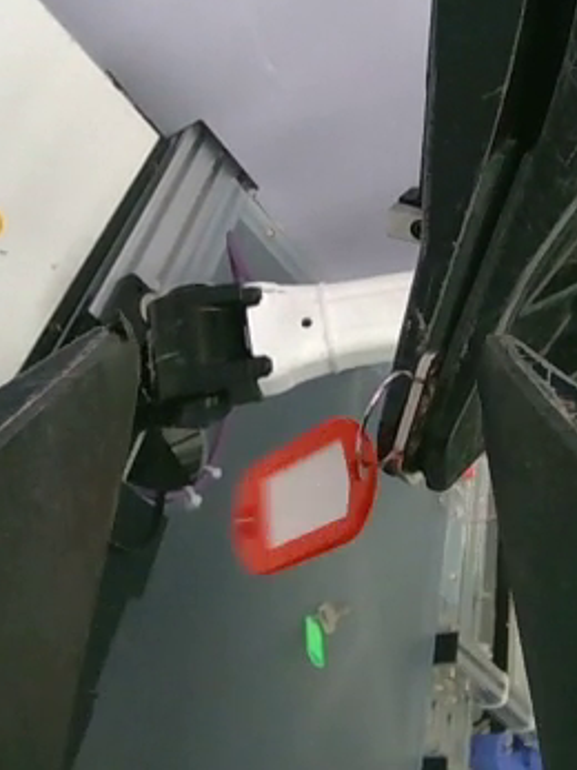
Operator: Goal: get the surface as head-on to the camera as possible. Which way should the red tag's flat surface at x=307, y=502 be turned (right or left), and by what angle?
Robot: Turn it right by 43 deg.
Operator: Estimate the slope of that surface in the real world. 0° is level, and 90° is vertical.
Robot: 88 deg.
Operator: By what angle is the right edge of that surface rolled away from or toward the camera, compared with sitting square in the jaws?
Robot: Toward by 38 deg.
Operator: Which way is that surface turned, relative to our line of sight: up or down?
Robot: Up.
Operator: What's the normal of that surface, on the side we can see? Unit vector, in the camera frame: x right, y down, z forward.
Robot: x=-0.66, y=-0.42, z=-0.63
